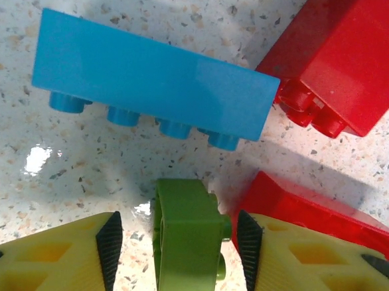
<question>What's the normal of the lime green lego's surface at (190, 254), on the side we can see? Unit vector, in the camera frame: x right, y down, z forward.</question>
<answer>x=0.18, y=0.30, z=-0.94</answer>
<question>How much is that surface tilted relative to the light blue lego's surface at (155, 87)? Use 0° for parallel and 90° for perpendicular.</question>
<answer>1 deg.</answer>
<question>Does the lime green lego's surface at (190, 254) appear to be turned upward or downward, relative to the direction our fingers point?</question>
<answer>Upward.</answer>
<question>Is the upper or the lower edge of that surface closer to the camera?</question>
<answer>The upper edge.</answer>
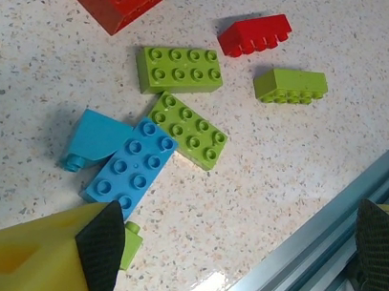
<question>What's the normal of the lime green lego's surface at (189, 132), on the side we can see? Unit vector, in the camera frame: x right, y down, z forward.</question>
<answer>x=0.44, y=-0.20, z=-0.87</answer>
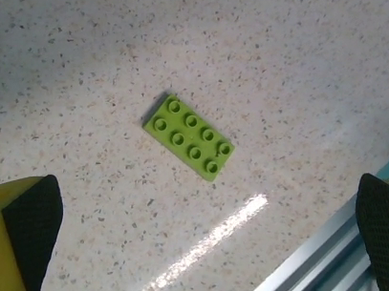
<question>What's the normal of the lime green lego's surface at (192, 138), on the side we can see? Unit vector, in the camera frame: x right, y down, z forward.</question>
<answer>x=0.33, y=-0.01, z=-0.95</answer>
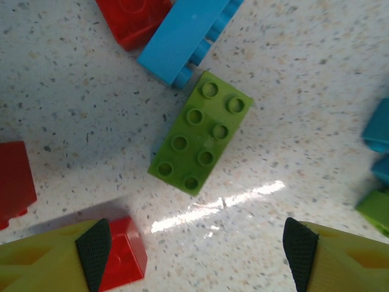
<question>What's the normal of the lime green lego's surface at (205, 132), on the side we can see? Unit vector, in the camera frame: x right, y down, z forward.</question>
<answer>x=0.08, y=0.13, z=-0.99</answer>
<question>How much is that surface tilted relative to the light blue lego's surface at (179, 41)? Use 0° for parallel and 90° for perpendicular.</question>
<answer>4 deg.</answer>
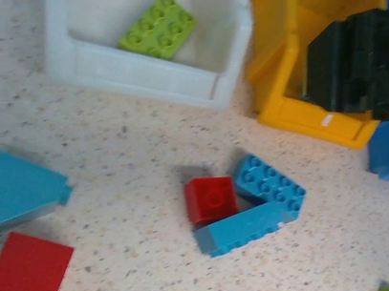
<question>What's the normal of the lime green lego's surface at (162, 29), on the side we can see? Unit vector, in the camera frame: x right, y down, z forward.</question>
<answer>x=0.40, y=-0.29, z=-0.87</answer>
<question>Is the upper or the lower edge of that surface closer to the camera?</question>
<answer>The lower edge.</answer>
